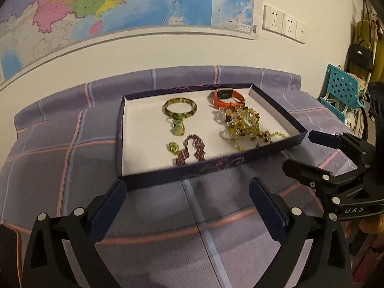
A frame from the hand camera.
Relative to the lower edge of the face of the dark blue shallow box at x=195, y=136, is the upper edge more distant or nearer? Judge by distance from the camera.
more distant
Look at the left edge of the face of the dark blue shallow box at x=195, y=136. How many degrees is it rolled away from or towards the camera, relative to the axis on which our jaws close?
1 degree towards
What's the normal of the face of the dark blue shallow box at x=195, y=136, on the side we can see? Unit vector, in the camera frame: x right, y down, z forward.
[0.05, -0.69, -0.72]
